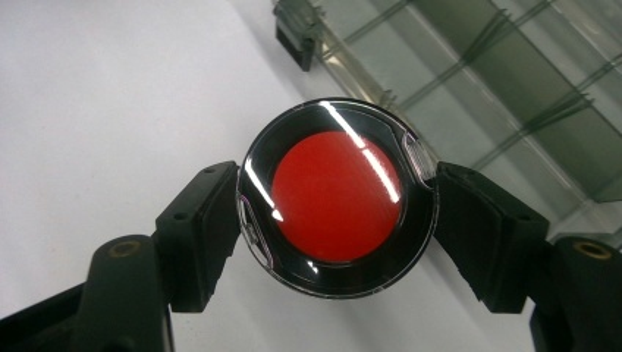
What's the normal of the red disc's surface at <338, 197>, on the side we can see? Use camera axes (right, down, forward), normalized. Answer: x=-0.02, y=-0.01, z=-1.00
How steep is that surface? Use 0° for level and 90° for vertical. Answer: 8 deg
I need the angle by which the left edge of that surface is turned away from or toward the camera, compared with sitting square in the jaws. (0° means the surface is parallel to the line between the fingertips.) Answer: 1 deg away from the camera
